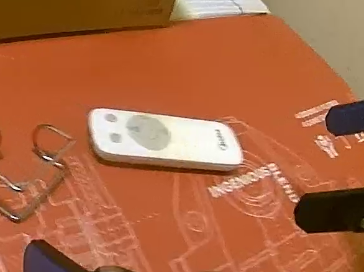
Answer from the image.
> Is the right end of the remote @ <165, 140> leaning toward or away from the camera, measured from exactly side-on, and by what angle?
26° away.
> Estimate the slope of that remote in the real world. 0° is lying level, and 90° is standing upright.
0°.
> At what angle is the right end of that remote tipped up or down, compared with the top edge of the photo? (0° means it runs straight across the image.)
7° down.
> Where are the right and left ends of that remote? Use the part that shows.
<243, 150> and <86, 132>
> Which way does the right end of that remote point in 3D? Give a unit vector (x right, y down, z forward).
(0.88, 0.10, 0.46)
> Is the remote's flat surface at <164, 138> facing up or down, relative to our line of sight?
Up.
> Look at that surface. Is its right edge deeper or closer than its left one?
Deeper.
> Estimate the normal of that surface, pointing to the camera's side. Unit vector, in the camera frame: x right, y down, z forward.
(0.41, -0.65, -0.64)
